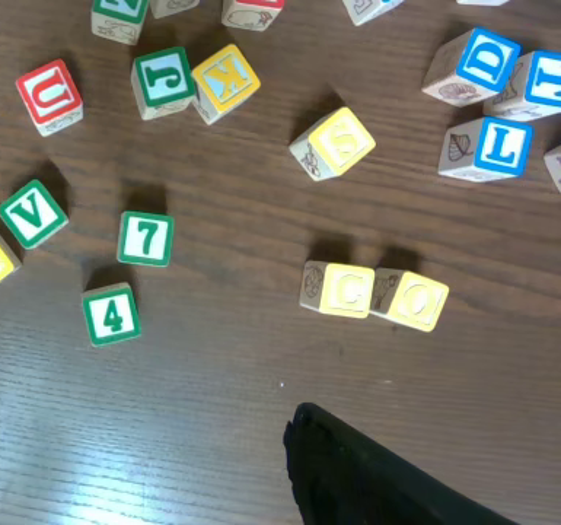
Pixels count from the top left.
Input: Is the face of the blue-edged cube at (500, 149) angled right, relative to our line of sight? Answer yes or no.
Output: yes
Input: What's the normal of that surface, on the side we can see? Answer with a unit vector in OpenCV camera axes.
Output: x=0.36, y=0.05, z=-0.93
